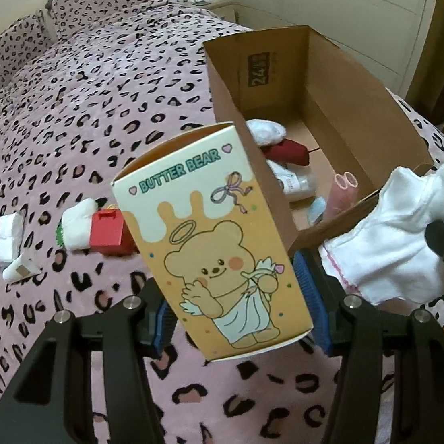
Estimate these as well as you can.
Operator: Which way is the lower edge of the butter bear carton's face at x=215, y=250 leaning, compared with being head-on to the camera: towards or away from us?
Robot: Away from us.
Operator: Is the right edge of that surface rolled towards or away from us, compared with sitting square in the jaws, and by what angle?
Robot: 1° away from us.
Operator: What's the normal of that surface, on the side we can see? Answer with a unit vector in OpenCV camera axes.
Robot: [-0.05, 0.24, -0.97]
